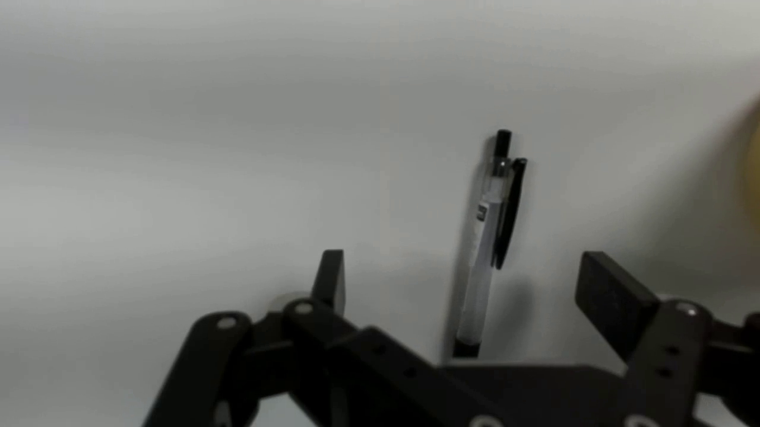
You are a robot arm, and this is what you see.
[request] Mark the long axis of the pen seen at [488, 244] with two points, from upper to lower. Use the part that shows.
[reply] [513, 131] and [462, 359]
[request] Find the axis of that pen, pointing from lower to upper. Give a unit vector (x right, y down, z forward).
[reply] (0.13, -0.94, -0.30)
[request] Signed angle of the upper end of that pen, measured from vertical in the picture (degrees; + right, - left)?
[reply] 13
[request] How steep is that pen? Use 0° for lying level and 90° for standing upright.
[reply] 2 degrees
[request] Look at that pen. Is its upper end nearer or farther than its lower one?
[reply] nearer
